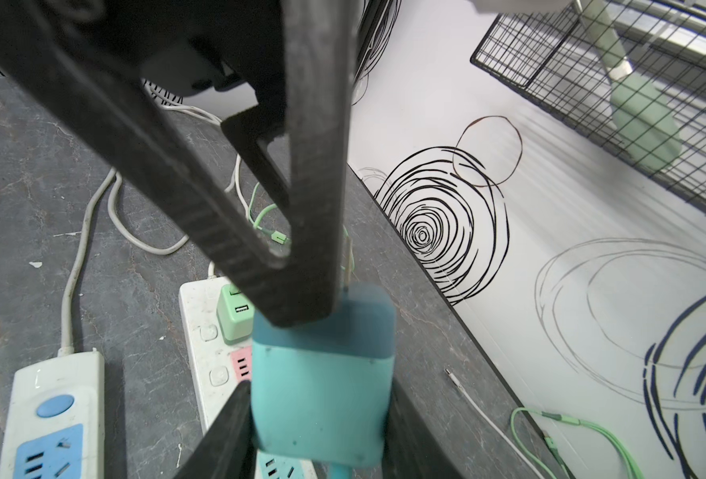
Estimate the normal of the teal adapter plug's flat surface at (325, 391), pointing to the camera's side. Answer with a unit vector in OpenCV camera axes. [0.10, 0.09, -0.99]
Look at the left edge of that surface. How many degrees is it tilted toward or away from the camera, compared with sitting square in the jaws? away by 3°
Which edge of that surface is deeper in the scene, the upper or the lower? lower
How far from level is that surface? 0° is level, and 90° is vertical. 55°
